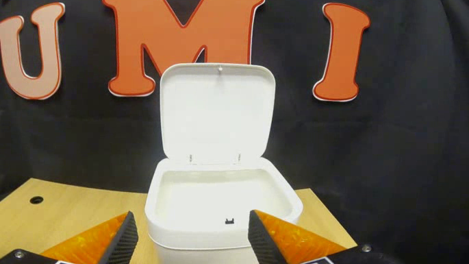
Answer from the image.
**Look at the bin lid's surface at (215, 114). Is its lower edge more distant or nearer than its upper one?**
more distant

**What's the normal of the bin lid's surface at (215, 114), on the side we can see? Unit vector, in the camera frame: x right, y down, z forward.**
(0.15, 0.37, -0.92)

